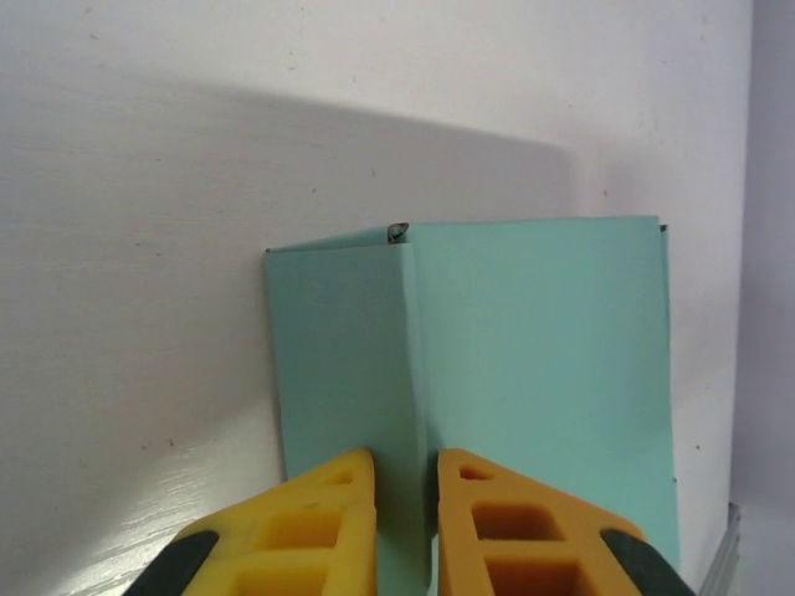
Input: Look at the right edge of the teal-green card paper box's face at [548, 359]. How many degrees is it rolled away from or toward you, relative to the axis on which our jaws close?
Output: 46 degrees away from me.
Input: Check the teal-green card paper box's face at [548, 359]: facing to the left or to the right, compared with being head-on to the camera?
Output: To the right.
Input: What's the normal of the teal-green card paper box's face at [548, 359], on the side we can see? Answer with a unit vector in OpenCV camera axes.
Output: x=0.71, y=0.00, z=-0.70
